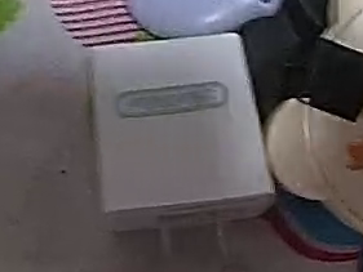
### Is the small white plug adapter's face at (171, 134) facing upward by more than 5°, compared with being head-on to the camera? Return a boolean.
True

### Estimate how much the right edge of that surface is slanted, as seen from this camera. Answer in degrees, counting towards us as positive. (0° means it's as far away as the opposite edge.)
-2

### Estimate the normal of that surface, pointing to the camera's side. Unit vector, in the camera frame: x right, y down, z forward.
[0.04, -0.31, -0.95]

